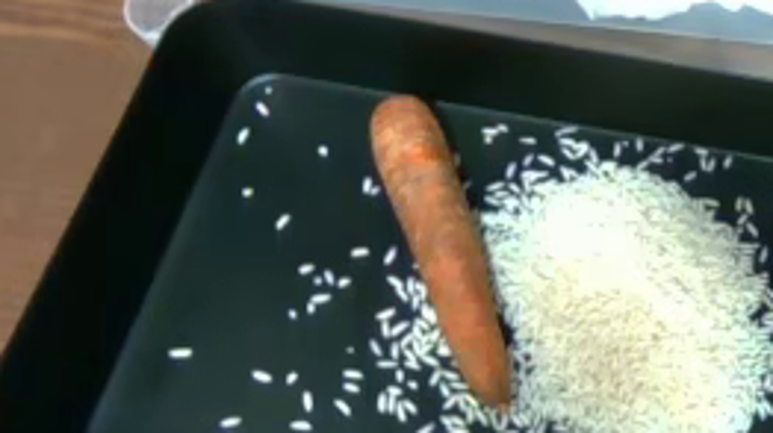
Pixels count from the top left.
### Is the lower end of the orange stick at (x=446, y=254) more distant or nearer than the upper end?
nearer

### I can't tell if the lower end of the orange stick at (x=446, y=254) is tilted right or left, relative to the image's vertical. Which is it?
right

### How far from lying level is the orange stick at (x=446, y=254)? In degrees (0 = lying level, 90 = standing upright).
6°

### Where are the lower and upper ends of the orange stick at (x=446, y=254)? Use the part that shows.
(x=497, y=408) and (x=395, y=97)

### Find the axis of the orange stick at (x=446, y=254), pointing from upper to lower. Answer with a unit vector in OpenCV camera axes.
[0.26, 0.89, -0.38]

